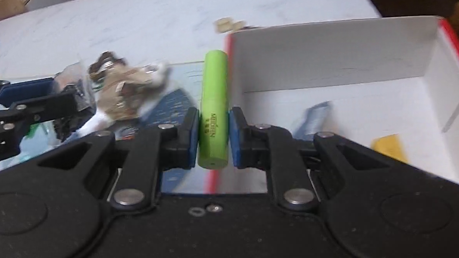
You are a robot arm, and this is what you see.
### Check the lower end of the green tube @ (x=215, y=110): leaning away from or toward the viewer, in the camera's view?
toward the viewer

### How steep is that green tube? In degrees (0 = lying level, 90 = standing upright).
3 degrees

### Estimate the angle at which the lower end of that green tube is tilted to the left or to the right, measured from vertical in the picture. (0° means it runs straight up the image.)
to the left by 3 degrees

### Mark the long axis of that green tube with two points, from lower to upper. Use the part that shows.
(x=212, y=169) and (x=218, y=50)

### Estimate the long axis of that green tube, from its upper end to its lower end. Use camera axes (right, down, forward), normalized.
[-0.01, 0.87, -0.50]

